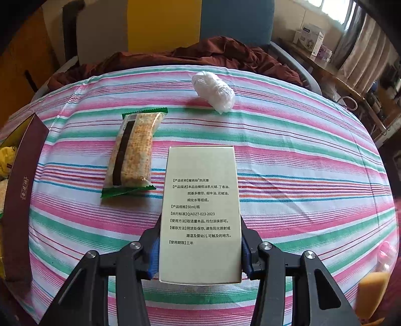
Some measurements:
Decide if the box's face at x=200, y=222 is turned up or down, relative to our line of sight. up
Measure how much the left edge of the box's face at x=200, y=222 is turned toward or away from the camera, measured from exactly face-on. 3° away
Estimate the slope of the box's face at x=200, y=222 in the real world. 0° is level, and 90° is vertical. 8°
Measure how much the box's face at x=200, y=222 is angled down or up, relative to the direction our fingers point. 44° up
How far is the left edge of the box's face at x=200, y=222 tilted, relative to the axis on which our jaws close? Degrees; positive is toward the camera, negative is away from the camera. -3
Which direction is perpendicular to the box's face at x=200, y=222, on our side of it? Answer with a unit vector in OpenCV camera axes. (-0.05, -0.55, -0.83)
